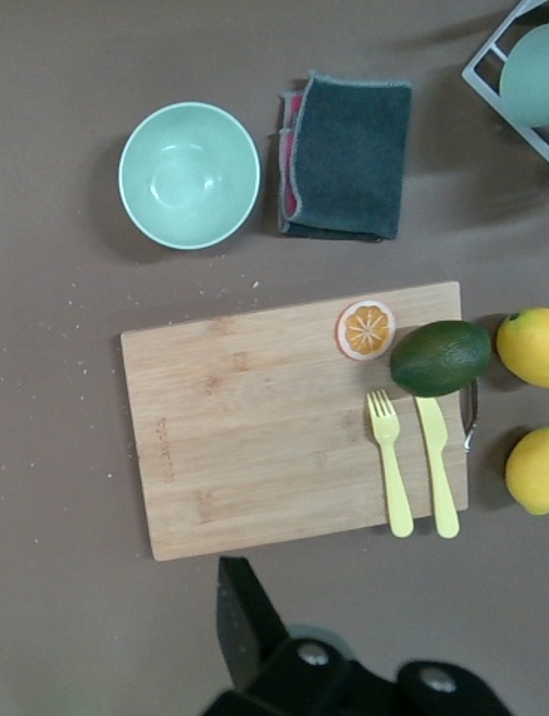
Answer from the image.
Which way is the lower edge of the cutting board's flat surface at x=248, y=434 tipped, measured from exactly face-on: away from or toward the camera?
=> Away from the camera
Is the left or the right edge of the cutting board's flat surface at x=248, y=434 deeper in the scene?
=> The right edge
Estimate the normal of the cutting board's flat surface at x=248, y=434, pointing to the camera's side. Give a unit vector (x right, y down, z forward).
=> (0.32, 0.17, -0.93)
